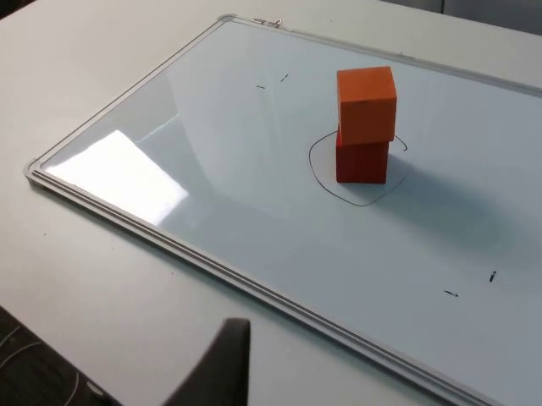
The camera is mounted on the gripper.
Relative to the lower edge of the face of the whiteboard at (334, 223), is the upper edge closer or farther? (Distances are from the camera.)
farther

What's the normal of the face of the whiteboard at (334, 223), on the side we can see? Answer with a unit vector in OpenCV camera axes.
x=-0.11, y=-0.68, z=-0.73

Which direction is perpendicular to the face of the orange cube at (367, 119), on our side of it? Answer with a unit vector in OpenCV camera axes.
x=-0.09, y=0.68, z=-0.73

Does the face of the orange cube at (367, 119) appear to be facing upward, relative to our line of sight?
no

